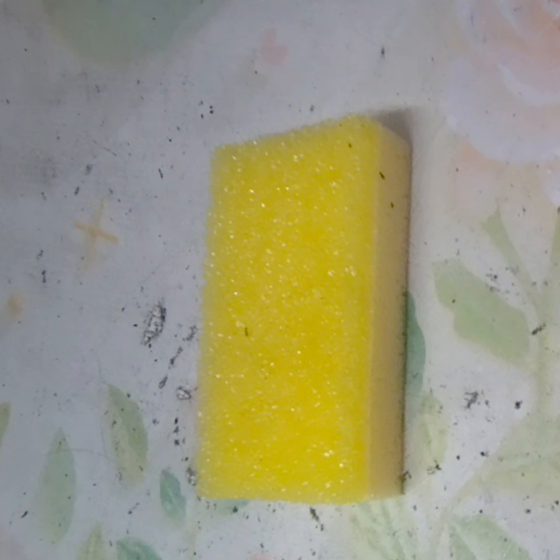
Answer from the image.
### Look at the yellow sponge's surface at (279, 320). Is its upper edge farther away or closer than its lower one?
farther away

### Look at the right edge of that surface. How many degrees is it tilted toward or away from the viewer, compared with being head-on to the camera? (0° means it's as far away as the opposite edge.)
toward by 52°

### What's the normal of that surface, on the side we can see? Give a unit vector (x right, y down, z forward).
x=-0.77, y=-0.23, z=-0.60

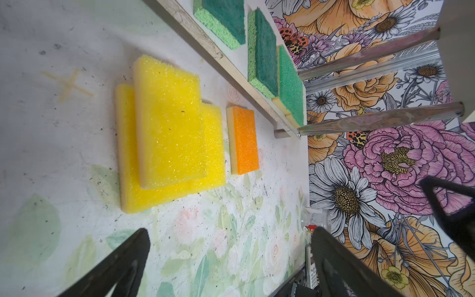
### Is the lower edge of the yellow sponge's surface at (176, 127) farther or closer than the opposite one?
closer

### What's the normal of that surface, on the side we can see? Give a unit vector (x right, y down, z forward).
x=0.79, y=-0.09, z=-0.61

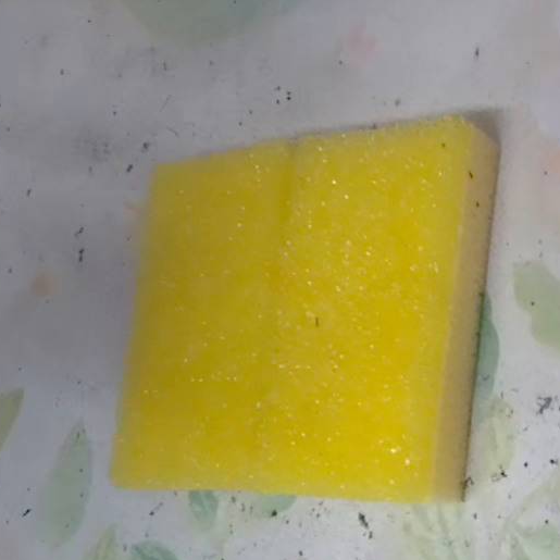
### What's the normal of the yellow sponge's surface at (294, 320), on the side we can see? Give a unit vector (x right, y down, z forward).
x=-0.74, y=-0.29, z=-0.60

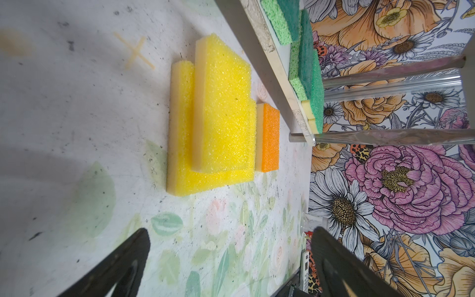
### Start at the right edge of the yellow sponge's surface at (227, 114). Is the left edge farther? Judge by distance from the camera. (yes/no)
no

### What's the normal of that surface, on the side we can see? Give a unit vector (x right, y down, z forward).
x=0.82, y=0.01, z=-0.58

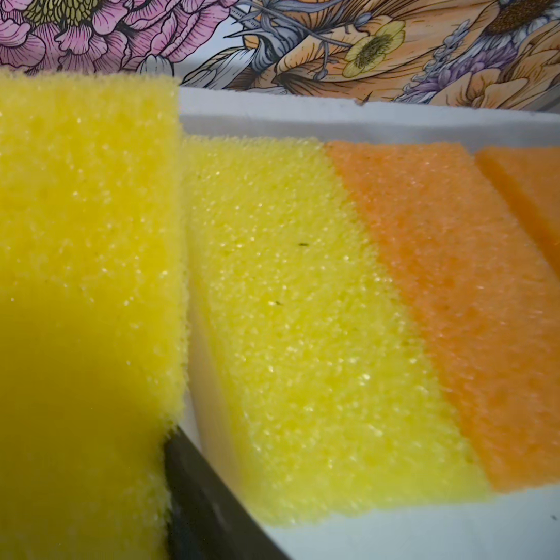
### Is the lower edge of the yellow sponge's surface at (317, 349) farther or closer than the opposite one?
closer

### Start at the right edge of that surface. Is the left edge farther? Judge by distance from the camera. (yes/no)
no

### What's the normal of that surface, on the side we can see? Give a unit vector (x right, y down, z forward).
x=0.58, y=-0.37, z=-0.73

